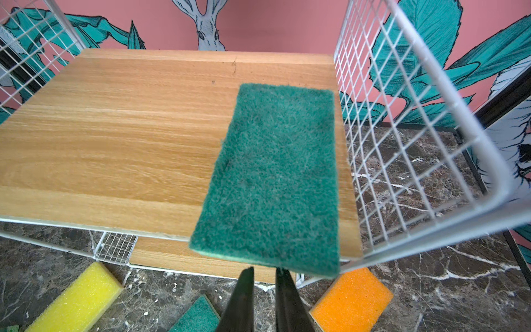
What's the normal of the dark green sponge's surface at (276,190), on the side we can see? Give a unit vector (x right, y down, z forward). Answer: [-0.06, -0.54, -0.84]
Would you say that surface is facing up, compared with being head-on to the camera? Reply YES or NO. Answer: YES
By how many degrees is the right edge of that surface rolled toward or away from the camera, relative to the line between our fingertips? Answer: toward the camera by 4 degrees
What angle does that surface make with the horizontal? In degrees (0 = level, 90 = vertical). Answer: 2 degrees
